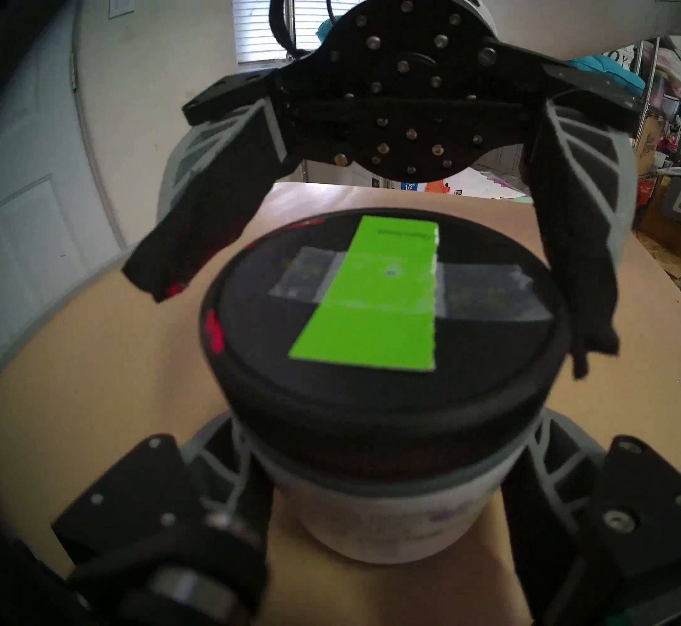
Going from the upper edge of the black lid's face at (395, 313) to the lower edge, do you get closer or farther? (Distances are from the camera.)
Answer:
Closer.
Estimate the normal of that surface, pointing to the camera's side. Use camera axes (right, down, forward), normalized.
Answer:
x=-0.09, y=-0.71, z=-0.70
